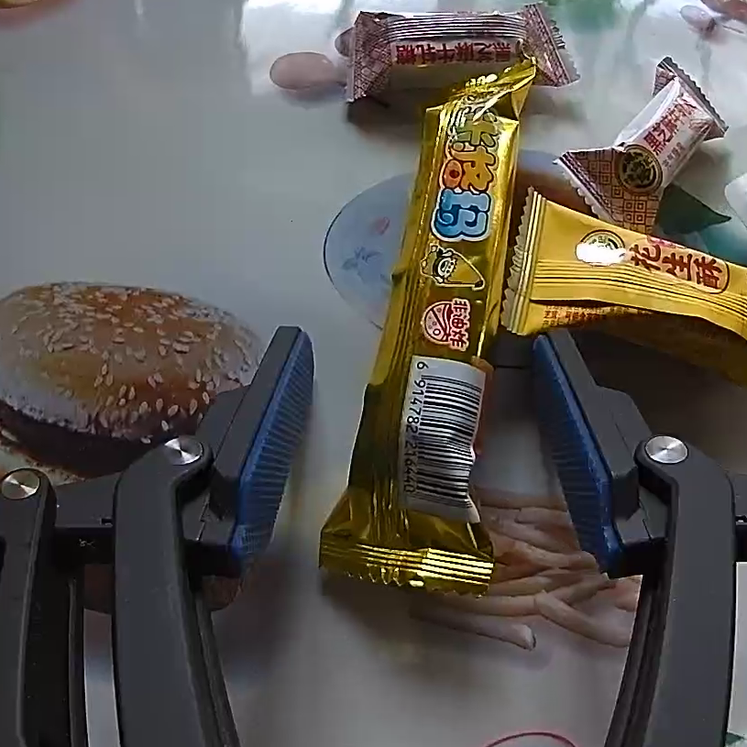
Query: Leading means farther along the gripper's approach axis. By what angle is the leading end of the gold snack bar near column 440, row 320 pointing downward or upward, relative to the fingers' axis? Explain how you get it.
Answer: Ends: upper column 484, row 52; lower column 389, row 584
Axis, lower to upper (right, down, forward): (0.21, -0.95, 0.23)
Fingers: (0.06, -0.54, 0.84)
Result: 43 degrees upward
